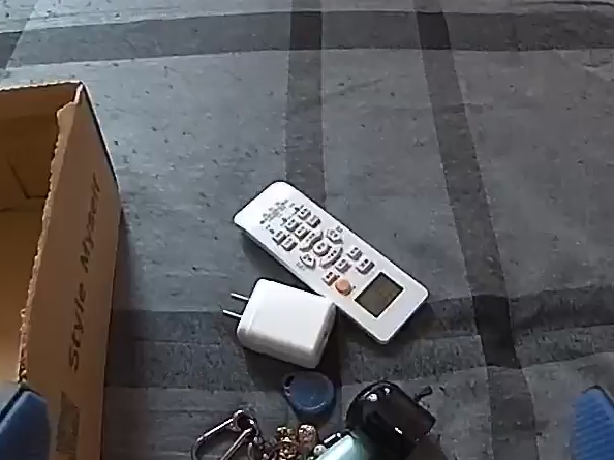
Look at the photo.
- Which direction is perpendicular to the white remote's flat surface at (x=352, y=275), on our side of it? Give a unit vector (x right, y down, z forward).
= x=0.03, y=-0.52, z=-0.85
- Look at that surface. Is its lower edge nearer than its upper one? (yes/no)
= Yes
